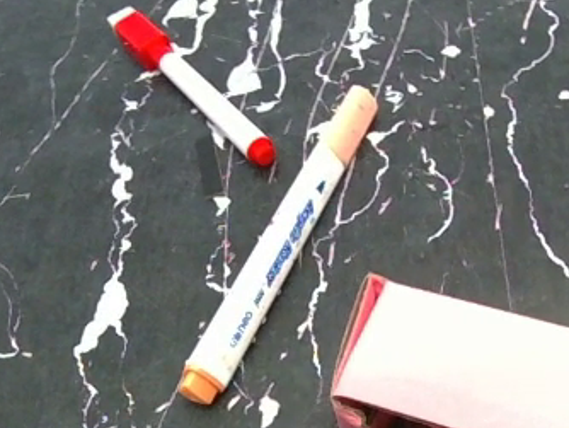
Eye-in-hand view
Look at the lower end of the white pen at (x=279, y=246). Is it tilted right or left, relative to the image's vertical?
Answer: Left
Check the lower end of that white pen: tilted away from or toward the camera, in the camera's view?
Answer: Toward the camera
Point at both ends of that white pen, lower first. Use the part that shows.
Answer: (x=191, y=400) and (x=368, y=90)
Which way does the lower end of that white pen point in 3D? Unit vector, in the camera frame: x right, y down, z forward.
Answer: (-0.44, 0.75, -0.50)
